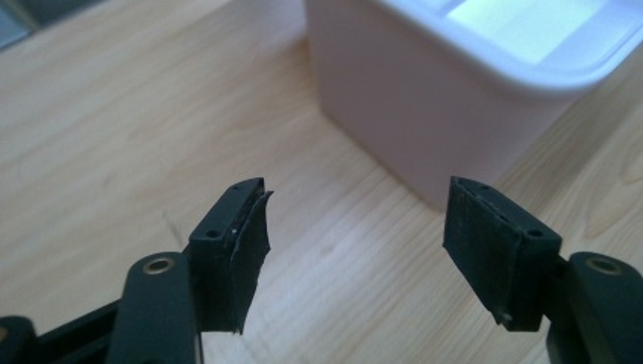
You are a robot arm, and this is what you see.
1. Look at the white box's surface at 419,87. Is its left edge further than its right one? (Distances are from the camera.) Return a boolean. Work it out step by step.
Normal (right, down, forward): [-0.73, 0.65, -0.20]
Result: True
